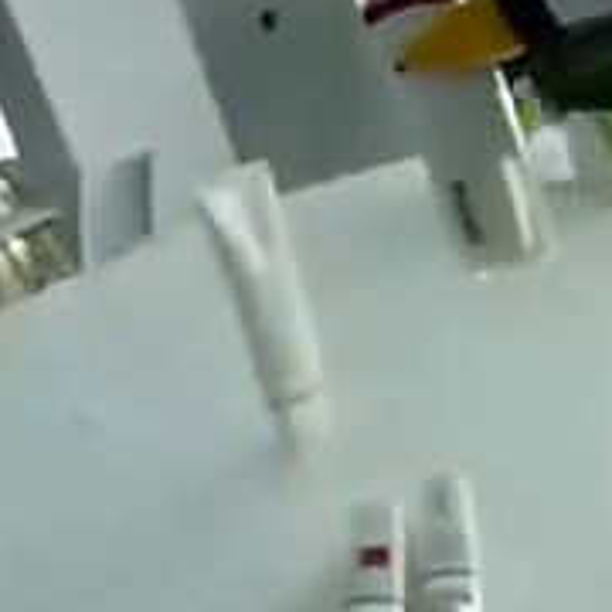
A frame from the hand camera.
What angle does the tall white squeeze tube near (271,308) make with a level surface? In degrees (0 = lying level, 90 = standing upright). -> 89°
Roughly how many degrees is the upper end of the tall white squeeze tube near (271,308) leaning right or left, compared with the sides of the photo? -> 17° left
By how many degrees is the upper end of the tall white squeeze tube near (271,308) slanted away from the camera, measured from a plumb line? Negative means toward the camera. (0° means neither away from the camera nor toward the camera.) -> 1
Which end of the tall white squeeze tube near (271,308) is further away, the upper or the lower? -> The lower end
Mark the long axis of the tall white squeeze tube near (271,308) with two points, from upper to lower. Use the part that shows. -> (227,170) and (310,449)
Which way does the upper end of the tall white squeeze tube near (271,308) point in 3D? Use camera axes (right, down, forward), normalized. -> x=-0.23, y=-0.92, z=-0.31
